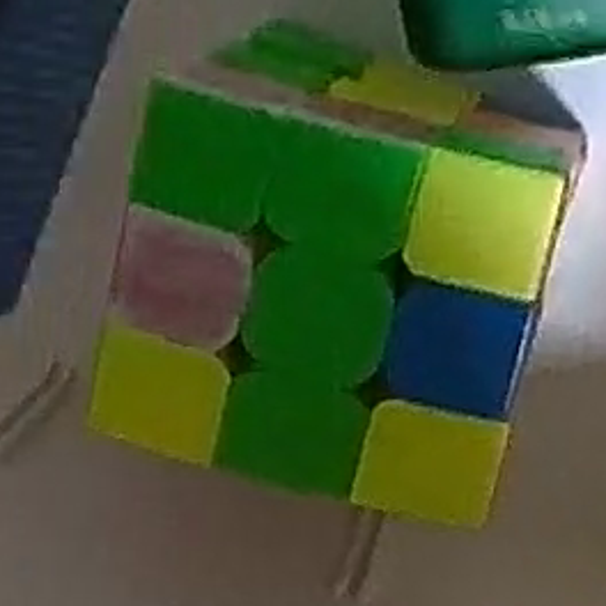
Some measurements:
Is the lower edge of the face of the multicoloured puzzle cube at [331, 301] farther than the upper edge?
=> yes
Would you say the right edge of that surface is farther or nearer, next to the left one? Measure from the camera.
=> nearer
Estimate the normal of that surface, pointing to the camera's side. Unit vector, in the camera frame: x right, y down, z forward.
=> [-0.19, 0.32, -0.93]
